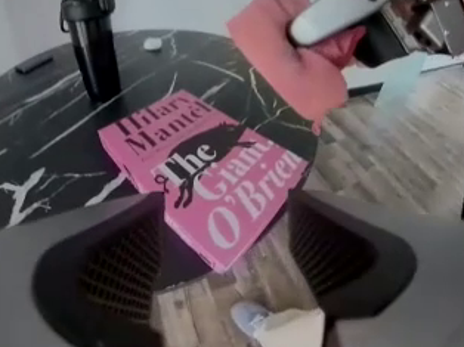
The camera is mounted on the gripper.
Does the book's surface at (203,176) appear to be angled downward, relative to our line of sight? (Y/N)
N
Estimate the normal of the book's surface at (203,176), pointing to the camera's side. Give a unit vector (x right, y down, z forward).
x=0.07, y=-0.59, z=-0.80
